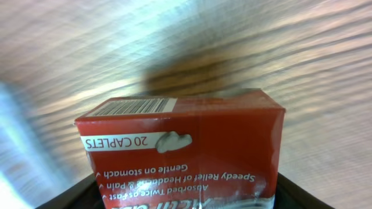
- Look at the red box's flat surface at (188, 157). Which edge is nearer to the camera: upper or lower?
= The upper edge
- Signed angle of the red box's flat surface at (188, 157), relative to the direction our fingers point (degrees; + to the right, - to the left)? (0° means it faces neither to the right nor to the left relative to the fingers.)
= 0
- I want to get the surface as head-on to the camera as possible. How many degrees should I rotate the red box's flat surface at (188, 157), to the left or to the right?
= Turn it 1 degree to the left
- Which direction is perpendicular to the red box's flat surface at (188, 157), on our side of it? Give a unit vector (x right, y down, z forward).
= (0.00, 0.27, -0.96)
